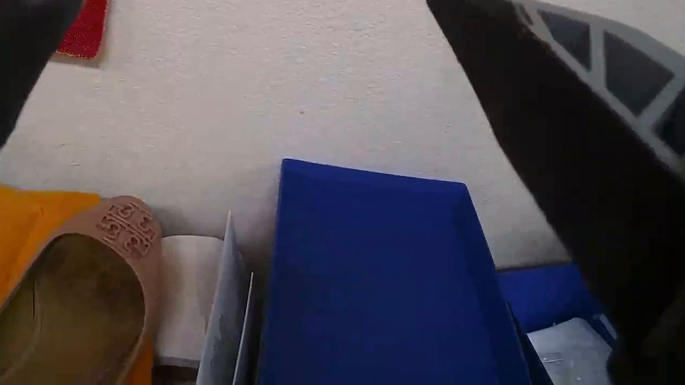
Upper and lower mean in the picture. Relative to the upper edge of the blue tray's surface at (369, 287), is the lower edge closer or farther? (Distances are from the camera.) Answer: Closer.
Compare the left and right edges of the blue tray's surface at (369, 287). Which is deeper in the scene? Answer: Right.
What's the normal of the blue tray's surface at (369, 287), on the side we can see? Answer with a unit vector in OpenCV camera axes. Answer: x=0.21, y=-0.71, z=-0.67
